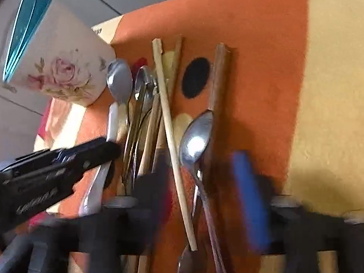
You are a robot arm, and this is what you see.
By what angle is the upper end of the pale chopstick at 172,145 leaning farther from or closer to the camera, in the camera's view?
farther from the camera by 27 degrees
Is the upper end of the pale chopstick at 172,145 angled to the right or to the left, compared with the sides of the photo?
to the left
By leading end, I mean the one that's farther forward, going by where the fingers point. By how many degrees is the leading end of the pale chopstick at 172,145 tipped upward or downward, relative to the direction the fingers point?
upward by 42 degrees
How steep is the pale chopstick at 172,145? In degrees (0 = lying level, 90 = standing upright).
2 degrees
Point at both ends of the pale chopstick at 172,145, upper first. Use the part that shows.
155,39 and 193,251
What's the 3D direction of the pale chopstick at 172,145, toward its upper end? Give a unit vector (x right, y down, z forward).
(-0.17, -0.90, 0.40)
